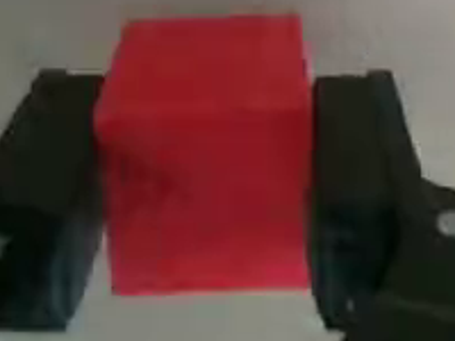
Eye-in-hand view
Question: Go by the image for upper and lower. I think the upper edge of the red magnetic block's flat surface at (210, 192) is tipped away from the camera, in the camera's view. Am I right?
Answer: no

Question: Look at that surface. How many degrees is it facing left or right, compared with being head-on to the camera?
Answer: 3 degrees left

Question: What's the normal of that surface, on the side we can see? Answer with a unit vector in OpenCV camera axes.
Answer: (-0.02, 0.55, -0.84)

